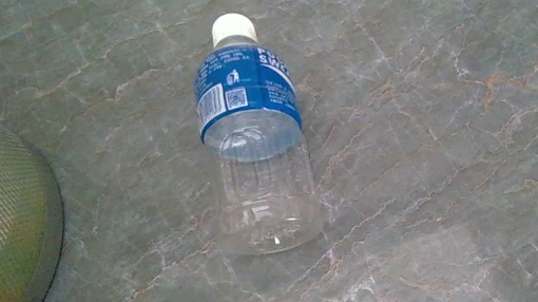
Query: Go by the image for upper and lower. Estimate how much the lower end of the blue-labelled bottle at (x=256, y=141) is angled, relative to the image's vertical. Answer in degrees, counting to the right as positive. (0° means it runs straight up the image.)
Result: 12
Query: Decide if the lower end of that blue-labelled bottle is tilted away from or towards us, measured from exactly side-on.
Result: Towards us.
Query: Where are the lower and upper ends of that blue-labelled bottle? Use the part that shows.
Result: (x=280, y=251) and (x=229, y=14)
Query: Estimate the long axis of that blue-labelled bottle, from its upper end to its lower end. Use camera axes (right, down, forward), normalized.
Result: (0.18, 0.87, -0.46)
